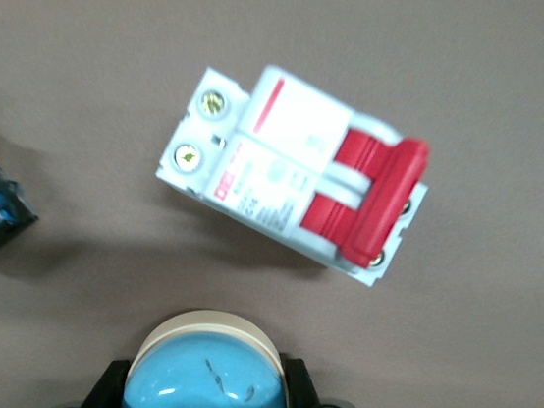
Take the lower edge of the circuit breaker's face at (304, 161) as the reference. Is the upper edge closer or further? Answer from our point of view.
further
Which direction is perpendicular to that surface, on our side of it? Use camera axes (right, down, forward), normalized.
(0.01, -0.11, -0.99)
